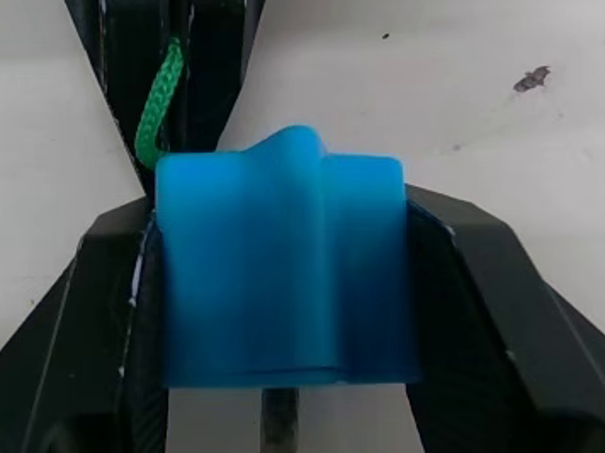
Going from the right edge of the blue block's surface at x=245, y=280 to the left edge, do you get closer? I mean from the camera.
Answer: No
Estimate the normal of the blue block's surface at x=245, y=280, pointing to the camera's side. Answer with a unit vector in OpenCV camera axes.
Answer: x=-0.08, y=-0.15, z=-0.99
